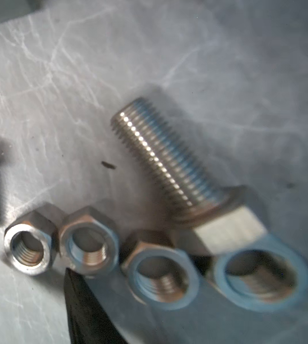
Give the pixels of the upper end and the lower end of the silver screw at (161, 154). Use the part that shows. (123, 107) and (207, 211)
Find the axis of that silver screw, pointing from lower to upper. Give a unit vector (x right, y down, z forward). x=-0.57, y=-0.82, z=-0.10
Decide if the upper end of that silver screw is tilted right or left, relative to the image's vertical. Left
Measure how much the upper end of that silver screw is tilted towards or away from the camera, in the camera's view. Towards by 3 degrees
